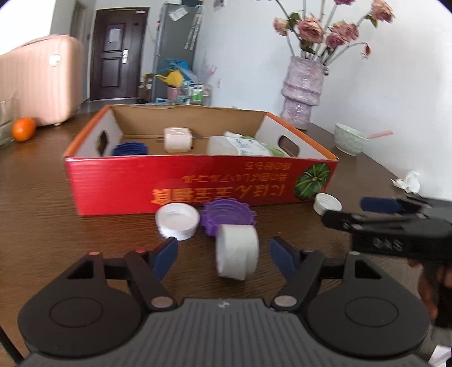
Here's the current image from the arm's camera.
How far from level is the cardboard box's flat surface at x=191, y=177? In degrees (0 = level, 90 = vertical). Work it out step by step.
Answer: Normal (right, down, forward): x=0.30, y=0.57, z=-0.76
Up: x=0.17, y=-0.83, z=-0.53
Result: 88°
